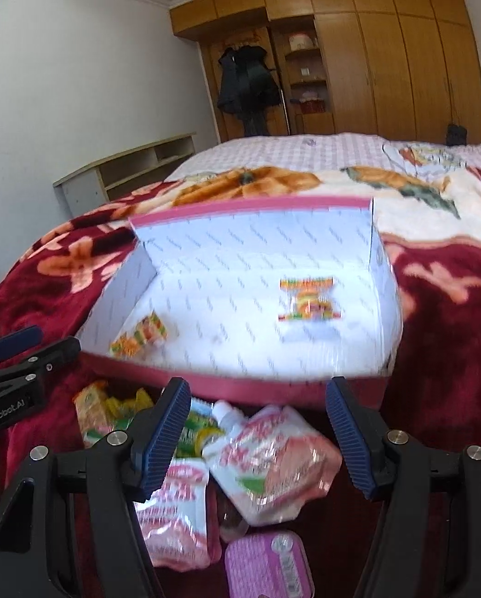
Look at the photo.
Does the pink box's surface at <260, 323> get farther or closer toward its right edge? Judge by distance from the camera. Closer.
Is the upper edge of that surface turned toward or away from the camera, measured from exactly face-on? Away.
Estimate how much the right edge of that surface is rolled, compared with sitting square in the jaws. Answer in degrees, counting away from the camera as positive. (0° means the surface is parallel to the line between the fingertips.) -12
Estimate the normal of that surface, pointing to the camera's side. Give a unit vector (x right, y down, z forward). [-0.25, -0.71, -0.66]
